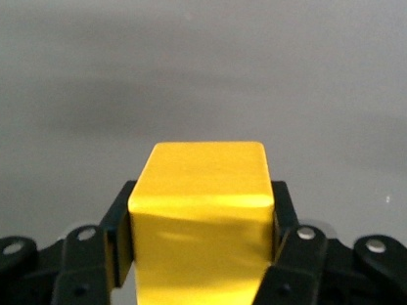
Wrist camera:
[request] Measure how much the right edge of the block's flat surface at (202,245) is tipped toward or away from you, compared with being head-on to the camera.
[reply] toward by 7 degrees
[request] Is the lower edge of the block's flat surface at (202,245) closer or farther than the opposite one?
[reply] farther
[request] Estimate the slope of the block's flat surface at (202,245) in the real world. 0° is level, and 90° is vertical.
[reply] 5 degrees
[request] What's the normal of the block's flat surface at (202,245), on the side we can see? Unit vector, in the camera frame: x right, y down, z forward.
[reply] x=-0.09, y=0.40, z=-0.91
